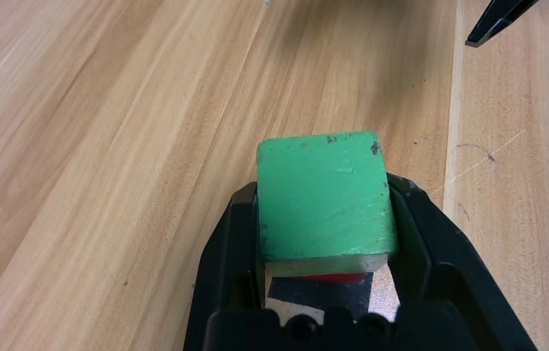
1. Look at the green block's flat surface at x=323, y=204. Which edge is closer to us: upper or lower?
lower
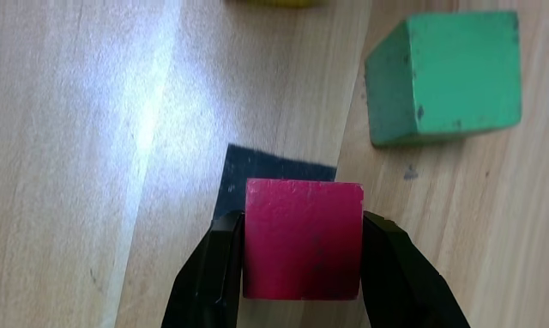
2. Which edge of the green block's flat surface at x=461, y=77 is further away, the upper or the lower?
upper
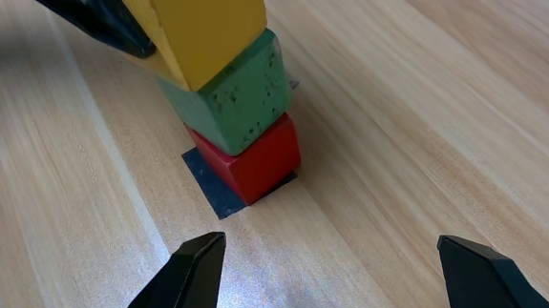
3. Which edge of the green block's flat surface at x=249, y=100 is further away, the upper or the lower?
lower
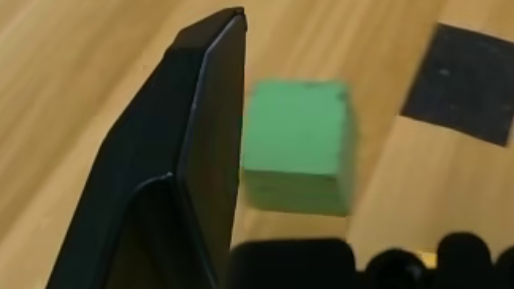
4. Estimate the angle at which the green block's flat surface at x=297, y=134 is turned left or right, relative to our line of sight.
left by 12 degrees
